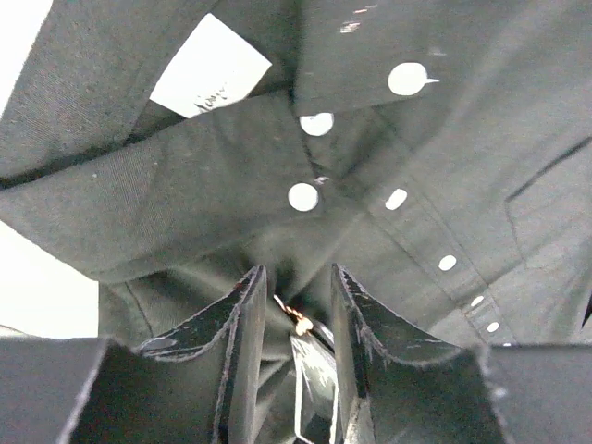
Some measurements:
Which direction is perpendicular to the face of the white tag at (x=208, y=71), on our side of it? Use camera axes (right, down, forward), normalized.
(0.32, 0.65, -0.69)
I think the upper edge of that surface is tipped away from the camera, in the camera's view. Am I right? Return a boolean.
False
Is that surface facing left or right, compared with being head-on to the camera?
Right
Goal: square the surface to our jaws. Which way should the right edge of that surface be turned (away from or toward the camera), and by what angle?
Turn it 19° toward the camera
